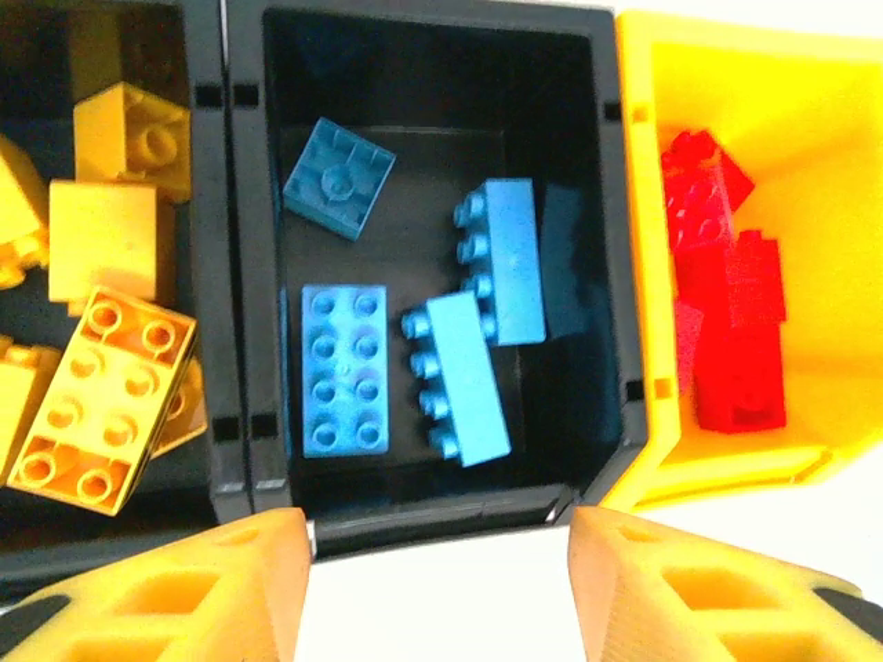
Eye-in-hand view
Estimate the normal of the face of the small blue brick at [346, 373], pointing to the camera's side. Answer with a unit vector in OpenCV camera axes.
[0.20, -0.08, -0.98]
